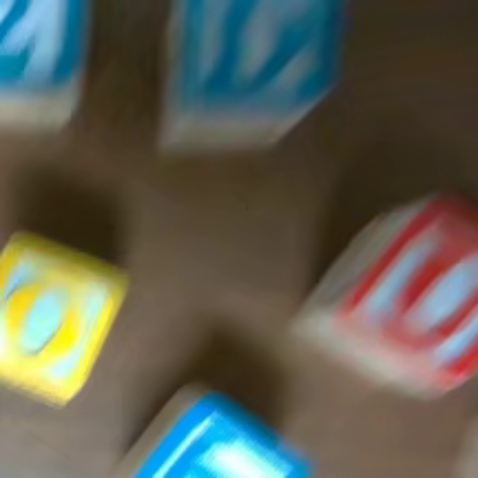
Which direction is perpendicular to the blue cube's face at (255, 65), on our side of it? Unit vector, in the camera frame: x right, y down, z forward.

x=0.18, y=-0.08, z=-0.98

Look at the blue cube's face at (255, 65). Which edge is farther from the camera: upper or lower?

Upper.

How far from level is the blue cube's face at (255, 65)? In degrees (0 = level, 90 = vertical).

1 degree.

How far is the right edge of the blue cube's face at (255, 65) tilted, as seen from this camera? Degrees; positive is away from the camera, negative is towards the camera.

11

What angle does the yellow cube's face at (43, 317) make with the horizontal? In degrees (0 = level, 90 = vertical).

1 degree.

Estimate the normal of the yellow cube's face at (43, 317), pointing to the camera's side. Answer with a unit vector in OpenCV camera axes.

x=0.19, y=-0.08, z=-0.98

